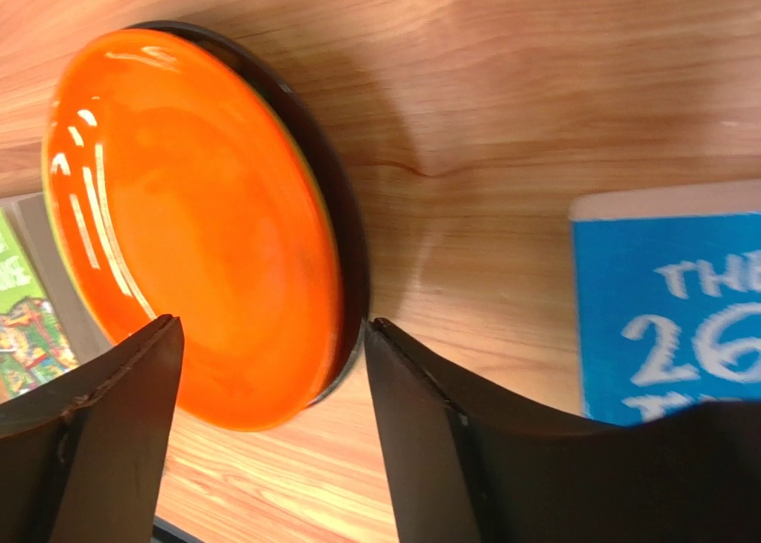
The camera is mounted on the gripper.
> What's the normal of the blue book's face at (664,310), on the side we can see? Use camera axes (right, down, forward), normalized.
x=-0.41, y=0.39, z=-0.83
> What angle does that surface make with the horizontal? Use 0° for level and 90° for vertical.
1°
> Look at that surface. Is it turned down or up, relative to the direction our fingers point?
Up
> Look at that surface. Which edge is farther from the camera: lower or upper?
Lower
